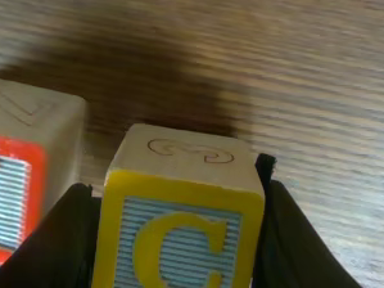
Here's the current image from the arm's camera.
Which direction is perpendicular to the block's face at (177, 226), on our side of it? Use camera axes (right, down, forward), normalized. (0.04, 0.23, -0.97)
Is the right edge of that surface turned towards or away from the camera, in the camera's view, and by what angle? 0 deg
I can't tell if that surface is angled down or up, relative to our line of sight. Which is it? down
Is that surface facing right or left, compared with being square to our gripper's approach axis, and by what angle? 3 deg left
